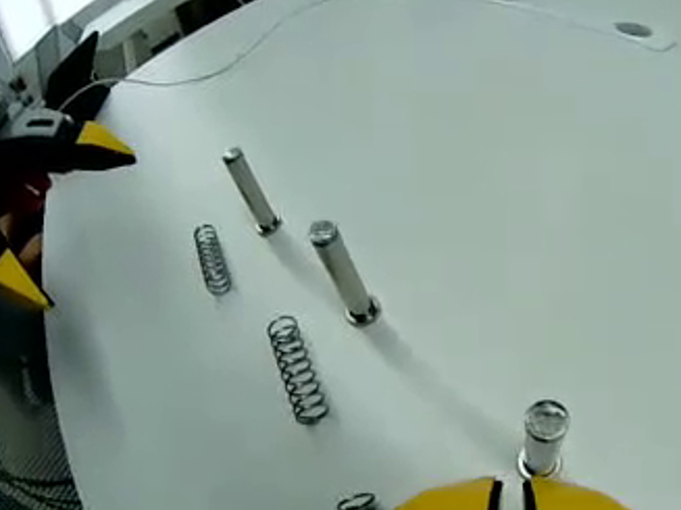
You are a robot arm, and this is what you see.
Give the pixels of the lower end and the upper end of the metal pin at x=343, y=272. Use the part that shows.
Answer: x=370, y=323 and x=317, y=221
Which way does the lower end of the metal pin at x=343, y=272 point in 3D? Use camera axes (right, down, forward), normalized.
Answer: [0.31, 0.62, 0.72]
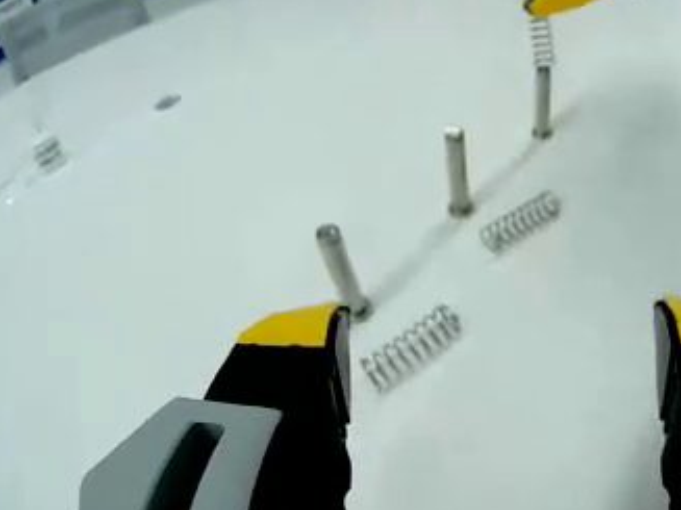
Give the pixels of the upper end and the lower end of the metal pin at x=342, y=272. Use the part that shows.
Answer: x=322, y=226 and x=363, y=318
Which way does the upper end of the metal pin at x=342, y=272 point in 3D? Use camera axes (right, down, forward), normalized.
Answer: [-0.26, -0.67, -0.70]
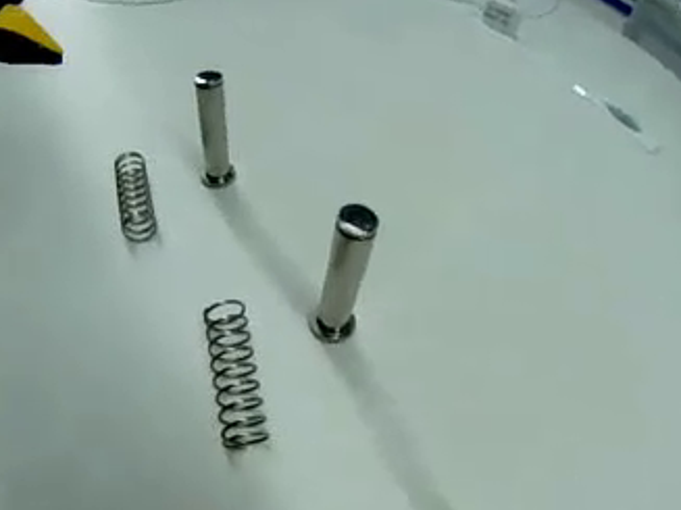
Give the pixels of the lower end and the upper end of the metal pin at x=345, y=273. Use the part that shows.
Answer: x=328, y=342 and x=361, y=205
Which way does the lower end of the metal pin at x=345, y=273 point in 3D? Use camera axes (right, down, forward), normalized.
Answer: [-0.13, 0.63, 0.77]
